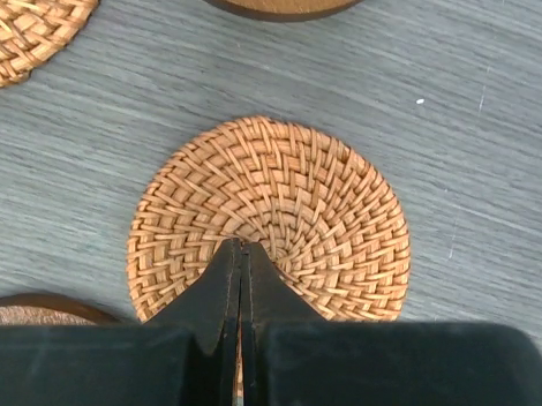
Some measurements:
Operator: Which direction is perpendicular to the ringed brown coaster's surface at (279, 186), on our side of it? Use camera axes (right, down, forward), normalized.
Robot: (0.09, 0.09, -0.99)
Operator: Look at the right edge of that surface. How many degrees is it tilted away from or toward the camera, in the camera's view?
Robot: away from the camera by 6 degrees
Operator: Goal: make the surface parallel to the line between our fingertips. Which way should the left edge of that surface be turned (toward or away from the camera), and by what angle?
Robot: turn it away from the camera by 3 degrees
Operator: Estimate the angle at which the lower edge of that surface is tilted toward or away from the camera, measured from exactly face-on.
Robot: away from the camera by 3 degrees
